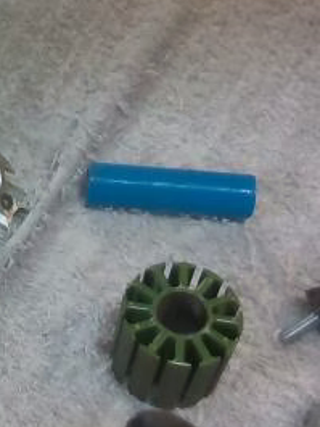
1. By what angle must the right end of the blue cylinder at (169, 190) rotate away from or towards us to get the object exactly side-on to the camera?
turn it towards us by 5°
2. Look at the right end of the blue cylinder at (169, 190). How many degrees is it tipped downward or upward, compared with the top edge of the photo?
down by 6°
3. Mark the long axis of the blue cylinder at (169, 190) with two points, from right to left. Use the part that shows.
(255, 200) and (87, 182)
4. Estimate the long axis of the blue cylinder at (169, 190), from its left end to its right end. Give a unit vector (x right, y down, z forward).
x=0.99, y=0.12, z=0.09
